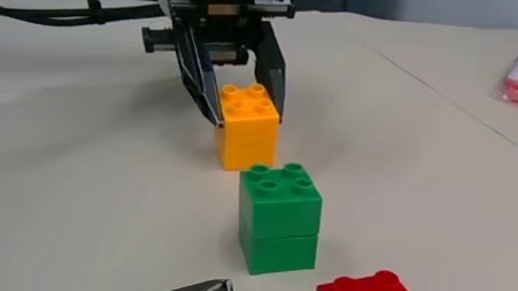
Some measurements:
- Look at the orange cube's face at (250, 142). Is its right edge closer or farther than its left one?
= farther
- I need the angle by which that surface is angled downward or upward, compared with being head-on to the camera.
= down by 32 degrees
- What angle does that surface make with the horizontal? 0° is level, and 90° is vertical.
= 84 degrees
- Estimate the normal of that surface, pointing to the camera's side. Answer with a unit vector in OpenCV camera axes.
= x=0.26, y=0.52, z=-0.82
